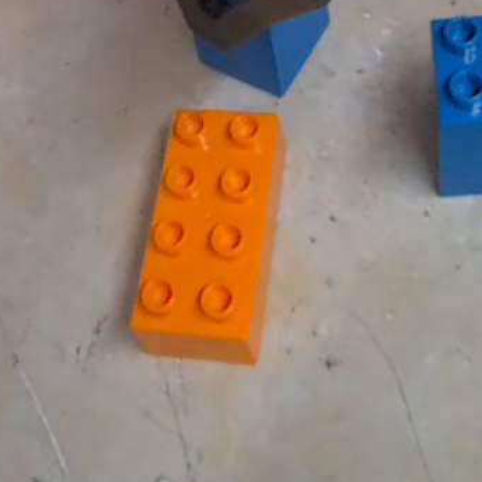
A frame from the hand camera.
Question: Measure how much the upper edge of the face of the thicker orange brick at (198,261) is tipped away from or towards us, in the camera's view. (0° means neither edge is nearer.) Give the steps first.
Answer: Normal (right, down, forward): [-0.14, -0.42, -0.90]
Result: Away by 24 deg

